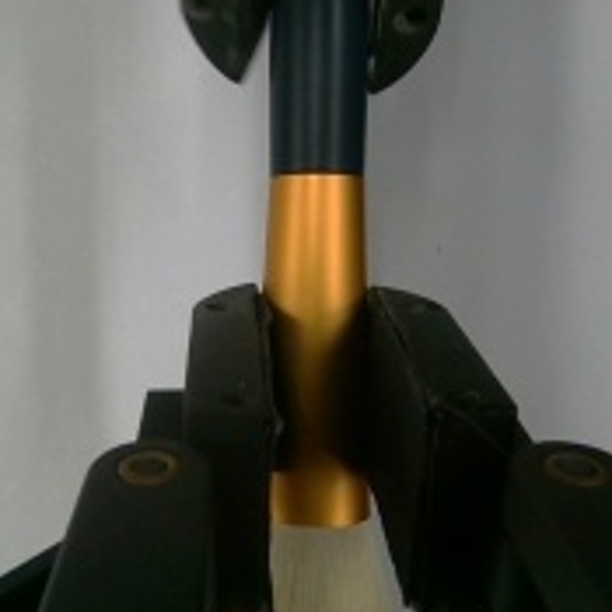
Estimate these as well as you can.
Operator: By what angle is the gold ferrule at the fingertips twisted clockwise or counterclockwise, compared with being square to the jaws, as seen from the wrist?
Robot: 2 deg counterclockwise.
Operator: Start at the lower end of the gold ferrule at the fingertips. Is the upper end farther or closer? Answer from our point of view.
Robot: Closer.
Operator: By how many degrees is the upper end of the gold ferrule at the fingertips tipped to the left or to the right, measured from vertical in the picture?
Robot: 1 deg to the left.
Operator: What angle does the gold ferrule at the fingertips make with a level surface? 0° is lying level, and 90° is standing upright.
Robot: 3 deg.
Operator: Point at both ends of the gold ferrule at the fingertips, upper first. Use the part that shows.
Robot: (315, 174) and (323, 526)
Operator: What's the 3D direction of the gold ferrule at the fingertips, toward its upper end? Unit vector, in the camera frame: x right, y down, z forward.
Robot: x=-0.03, y=-0.99, z=-0.14
